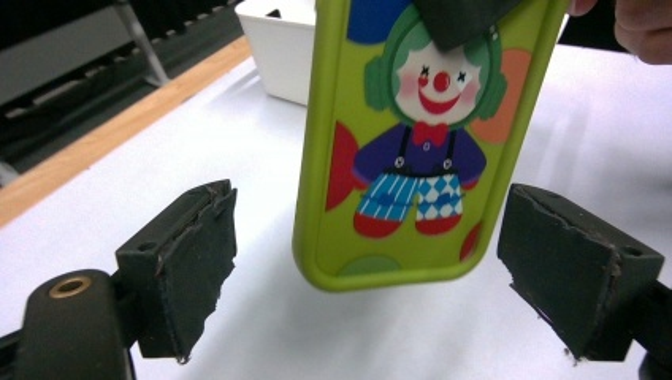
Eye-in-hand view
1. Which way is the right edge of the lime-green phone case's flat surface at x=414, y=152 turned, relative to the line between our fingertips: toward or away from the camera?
away
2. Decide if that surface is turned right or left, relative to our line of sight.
right
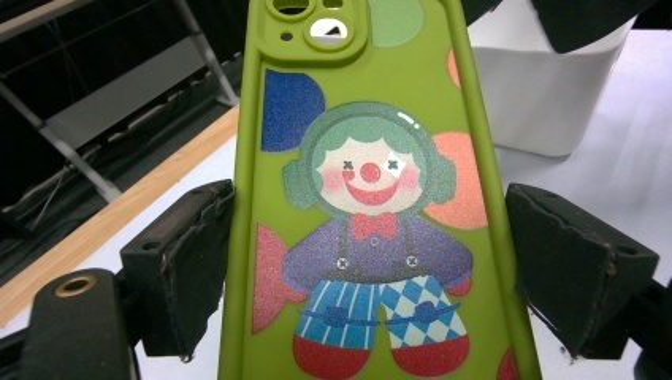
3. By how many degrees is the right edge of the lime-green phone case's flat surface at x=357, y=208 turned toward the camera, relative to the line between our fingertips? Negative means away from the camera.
-1
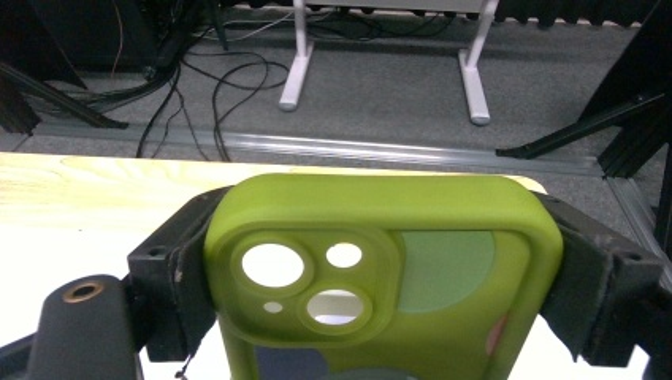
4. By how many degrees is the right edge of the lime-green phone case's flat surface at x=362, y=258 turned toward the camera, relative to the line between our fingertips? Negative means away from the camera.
0
